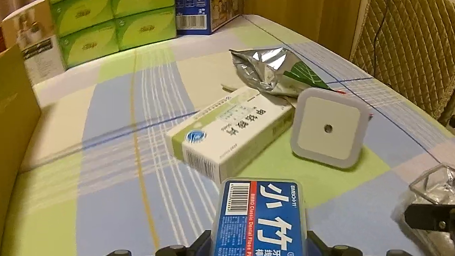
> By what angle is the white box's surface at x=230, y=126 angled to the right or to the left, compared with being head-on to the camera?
To the left by 3°
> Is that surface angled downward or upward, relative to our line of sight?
Upward
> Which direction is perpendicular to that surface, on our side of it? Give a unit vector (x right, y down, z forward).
(-0.04, -0.80, -0.60)
